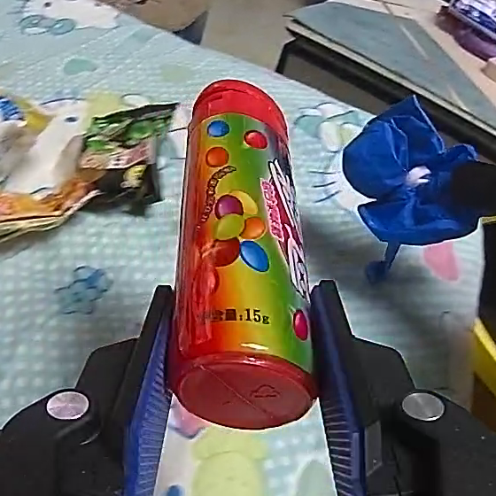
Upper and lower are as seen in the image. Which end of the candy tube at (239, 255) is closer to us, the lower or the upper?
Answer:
Lower.
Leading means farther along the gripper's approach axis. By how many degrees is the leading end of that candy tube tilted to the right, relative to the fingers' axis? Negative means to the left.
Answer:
0
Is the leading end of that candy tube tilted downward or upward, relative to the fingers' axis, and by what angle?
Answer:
26 degrees up.
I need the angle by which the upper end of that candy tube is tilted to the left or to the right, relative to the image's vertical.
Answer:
1 degree left.
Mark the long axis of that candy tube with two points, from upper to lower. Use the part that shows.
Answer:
(236, 80) and (242, 428)
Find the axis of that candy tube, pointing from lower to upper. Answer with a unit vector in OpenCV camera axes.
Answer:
(-0.02, -0.75, 0.66)
